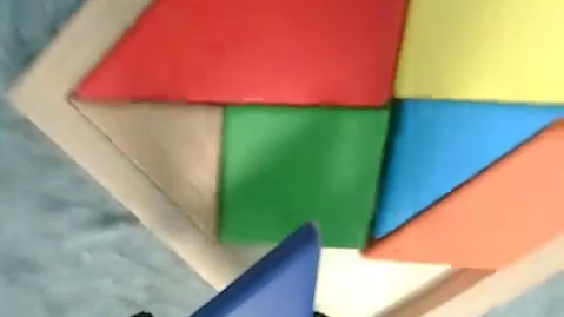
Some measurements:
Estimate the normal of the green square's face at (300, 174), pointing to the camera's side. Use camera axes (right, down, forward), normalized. [0.07, 0.34, -0.94]
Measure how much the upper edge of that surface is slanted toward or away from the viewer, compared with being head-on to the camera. 22° toward the viewer
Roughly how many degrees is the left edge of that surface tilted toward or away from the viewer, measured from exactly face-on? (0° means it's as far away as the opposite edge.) 6° toward the viewer
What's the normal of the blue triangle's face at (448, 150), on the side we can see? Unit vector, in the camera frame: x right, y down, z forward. [0.07, 0.33, -0.94]
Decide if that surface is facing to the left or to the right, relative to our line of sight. To the right
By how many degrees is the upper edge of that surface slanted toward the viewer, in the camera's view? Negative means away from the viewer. 20
